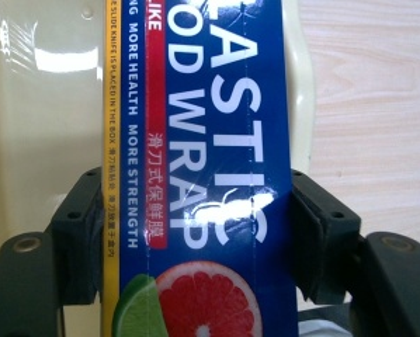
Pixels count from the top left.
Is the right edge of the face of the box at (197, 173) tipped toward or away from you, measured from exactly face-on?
Away from me
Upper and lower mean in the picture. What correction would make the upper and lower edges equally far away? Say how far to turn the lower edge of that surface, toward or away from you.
Turn it 7° away from me
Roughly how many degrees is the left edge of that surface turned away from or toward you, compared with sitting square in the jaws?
5° toward me
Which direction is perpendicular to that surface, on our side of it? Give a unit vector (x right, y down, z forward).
[0.25, -0.13, -0.96]
